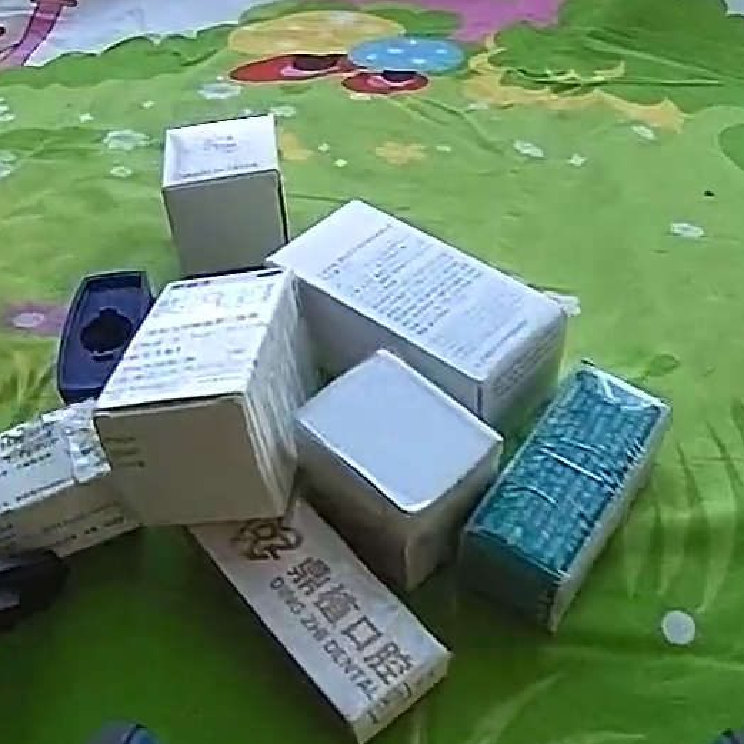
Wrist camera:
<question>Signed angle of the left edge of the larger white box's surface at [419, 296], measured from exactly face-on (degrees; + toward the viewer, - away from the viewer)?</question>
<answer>0</answer>
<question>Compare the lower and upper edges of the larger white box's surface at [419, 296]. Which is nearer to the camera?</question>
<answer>Lower.</answer>
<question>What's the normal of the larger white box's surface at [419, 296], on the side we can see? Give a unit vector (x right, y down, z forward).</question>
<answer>x=-0.04, y=-0.69, z=-0.73</answer>
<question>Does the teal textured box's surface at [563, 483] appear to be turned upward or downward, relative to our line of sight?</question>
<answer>Up.</answer>
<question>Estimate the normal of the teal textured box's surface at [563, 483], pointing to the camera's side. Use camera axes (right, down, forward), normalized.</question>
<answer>x=-0.01, y=-0.67, z=-0.74</answer>
